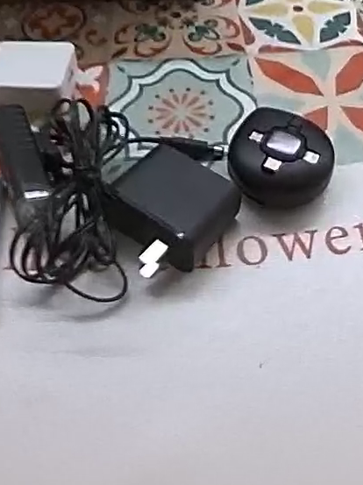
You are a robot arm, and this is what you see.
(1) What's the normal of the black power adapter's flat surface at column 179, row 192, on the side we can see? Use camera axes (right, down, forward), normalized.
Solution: [0.05, -0.55, -0.83]
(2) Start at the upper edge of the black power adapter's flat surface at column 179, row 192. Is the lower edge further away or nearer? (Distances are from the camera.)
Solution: Nearer.
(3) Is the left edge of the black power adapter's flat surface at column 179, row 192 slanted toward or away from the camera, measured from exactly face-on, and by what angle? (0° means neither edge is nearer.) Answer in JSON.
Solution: {"direction": "toward", "degrees": 4}
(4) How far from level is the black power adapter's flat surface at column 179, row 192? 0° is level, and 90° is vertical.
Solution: 6°.
